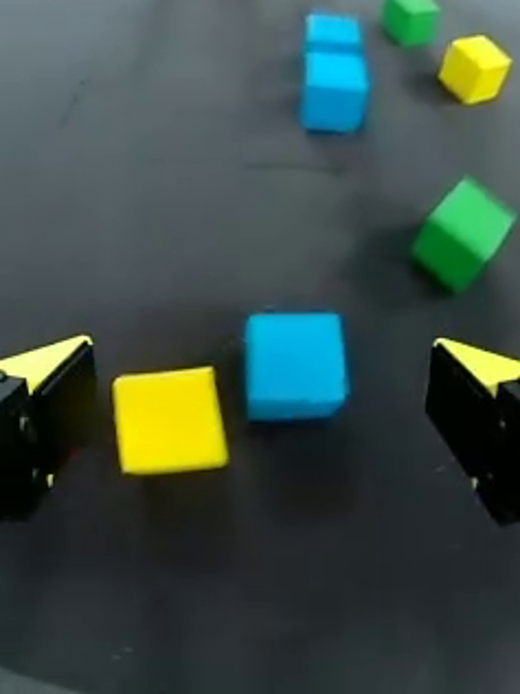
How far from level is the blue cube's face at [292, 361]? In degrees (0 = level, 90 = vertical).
1 degree.
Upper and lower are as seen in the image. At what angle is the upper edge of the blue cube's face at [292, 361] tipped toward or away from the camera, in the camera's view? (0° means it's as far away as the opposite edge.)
17 degrees away.
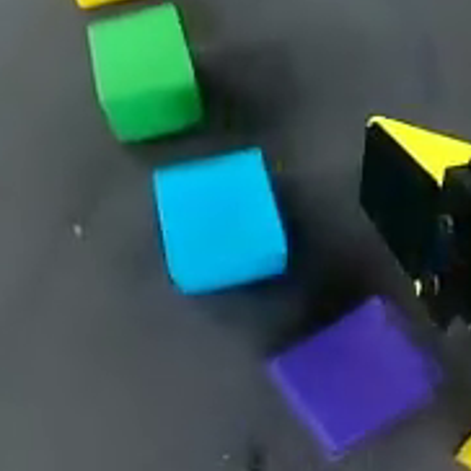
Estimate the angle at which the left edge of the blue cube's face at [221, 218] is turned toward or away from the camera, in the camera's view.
4 degrees away.
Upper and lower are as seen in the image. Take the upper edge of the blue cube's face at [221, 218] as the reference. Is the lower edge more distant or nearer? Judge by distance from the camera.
Nearer.
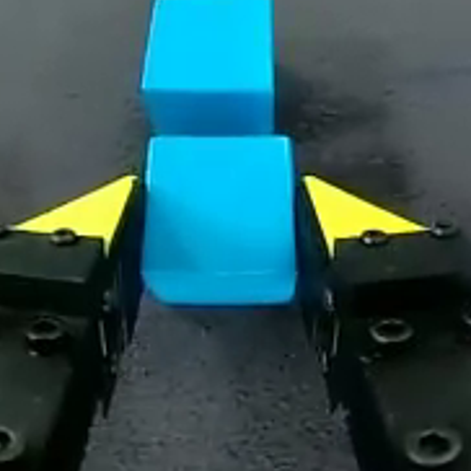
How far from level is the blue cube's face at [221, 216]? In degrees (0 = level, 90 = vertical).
2 degrees.
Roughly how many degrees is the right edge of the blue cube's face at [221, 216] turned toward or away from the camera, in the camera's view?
2 degrees toward.
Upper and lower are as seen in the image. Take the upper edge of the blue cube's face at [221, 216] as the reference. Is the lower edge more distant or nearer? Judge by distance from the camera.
Nearer.
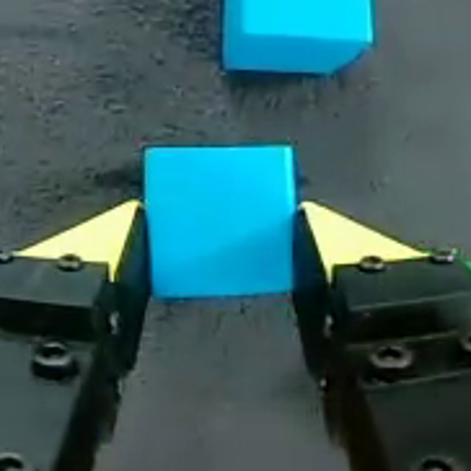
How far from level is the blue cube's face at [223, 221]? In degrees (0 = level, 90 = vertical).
4 degrees.
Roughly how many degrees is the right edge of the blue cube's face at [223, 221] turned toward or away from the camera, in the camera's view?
4 degrees away.
